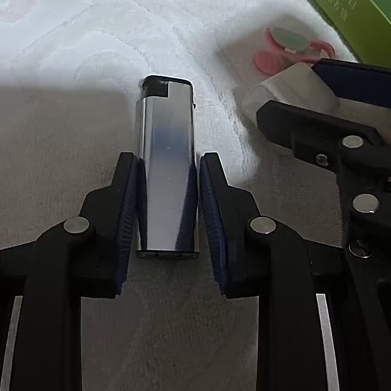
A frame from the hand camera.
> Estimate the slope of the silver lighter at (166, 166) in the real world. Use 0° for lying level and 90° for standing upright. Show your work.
Ends: upper (164, 75); lower (167, 256)
Axis, lower to upper (right, down, forward): [-0.06, -0.95, 0.30]
Up: [0.25, -0.31, -0.92]
Result: 0 deg
